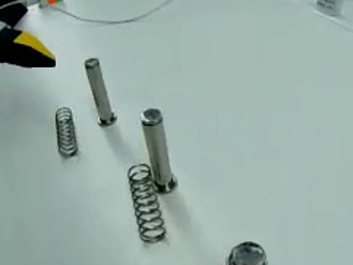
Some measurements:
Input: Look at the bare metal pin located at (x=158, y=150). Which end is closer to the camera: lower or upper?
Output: the upper end
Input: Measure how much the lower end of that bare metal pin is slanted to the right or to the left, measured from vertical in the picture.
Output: to the right by 12°
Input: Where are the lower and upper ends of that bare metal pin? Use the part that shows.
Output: (x=167, y=191) and (x=149, y=108)
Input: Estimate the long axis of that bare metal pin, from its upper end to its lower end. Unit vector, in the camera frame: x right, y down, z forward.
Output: (0.10, 0.74, 0.66)
